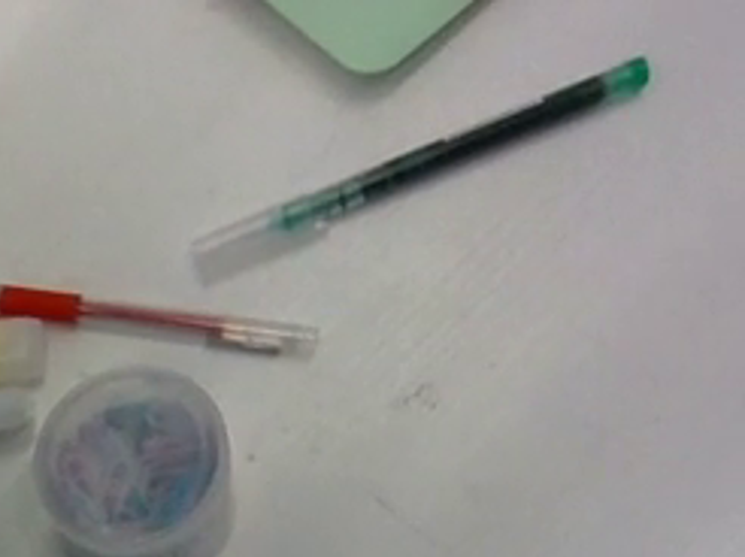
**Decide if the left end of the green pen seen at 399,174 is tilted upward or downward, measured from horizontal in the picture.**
down

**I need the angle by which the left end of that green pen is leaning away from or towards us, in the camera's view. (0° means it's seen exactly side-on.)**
towards by 10°

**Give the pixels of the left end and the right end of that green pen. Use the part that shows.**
194,256 and 650,71

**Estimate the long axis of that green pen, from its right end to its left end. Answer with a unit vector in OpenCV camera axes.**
(-0.94, 0.30, -0.14)

